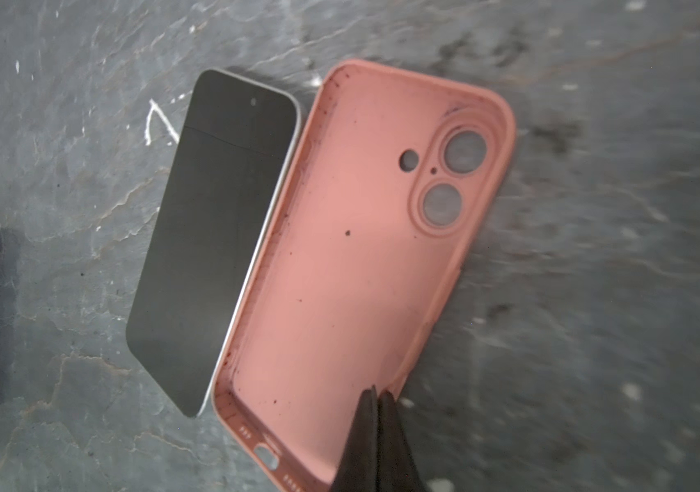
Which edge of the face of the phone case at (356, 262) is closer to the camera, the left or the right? right
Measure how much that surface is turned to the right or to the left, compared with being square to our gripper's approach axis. left by 25 degrees
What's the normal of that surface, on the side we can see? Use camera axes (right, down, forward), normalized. x=-0.46, y=-0.03, z=-0.88
